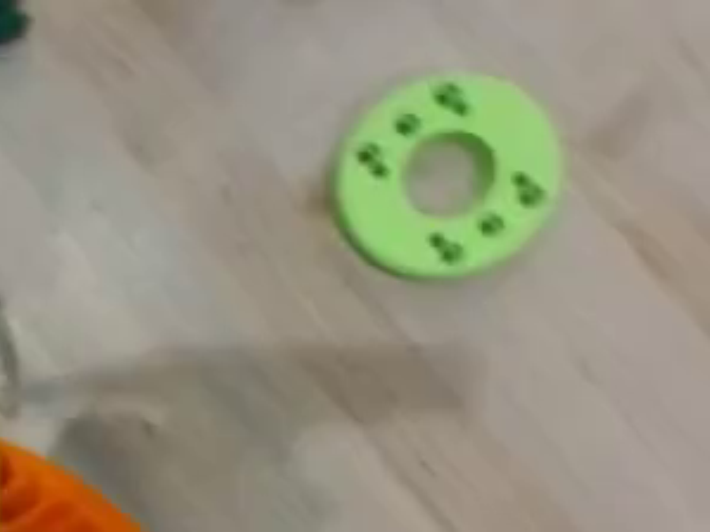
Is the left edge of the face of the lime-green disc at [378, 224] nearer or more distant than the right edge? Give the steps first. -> Normal (right, down, forward): x=0.23, y=-0.07, z=-0.97
Result: nearer
